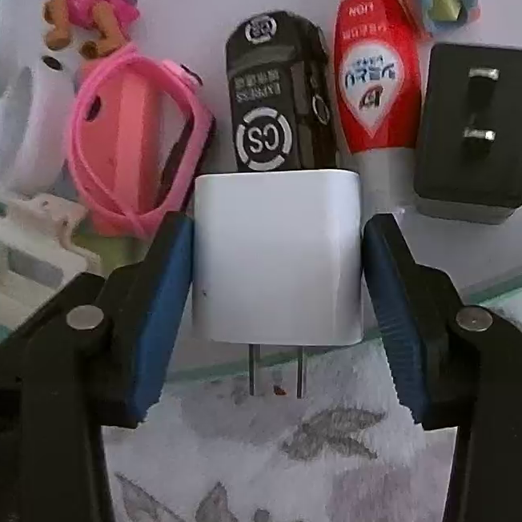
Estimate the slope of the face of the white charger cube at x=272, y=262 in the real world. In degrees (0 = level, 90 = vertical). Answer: 11 degrees
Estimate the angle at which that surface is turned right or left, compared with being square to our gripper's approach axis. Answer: 15 degrees left
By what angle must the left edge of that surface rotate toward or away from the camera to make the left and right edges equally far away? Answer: turn it 12 degrees toward the camera
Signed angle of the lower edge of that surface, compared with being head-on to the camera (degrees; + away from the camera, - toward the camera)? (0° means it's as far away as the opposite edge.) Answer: -5
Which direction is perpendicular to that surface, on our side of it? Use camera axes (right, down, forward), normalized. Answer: x=-0.23, y=-0.09, z=-0.97
